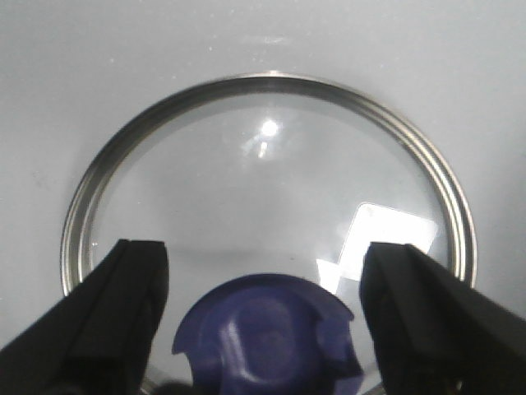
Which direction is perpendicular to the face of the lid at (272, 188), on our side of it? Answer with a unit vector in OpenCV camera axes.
x=0.00, y=0.32, z=-0.95
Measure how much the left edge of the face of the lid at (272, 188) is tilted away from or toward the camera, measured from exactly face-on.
toward by 1 deg
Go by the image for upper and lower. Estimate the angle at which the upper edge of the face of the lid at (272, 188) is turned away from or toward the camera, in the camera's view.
toward by 17 deg
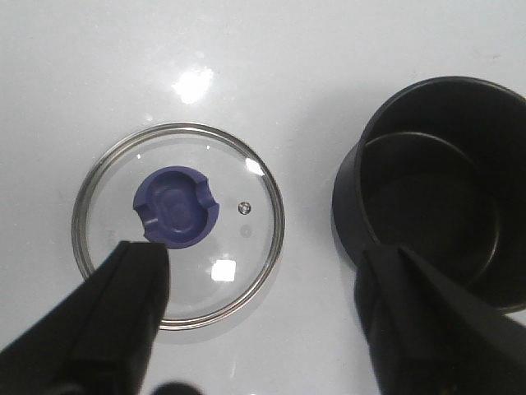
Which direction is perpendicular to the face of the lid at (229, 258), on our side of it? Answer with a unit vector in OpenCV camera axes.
x=0.10, y=-0.24, z=-0.97
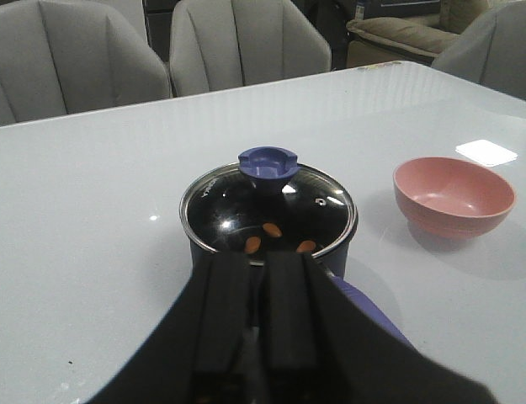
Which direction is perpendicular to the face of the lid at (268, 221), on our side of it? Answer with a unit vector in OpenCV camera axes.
x=0.02, y=-0.72, z=-0.69
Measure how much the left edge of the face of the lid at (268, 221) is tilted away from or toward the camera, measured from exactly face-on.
toward by 2 deg
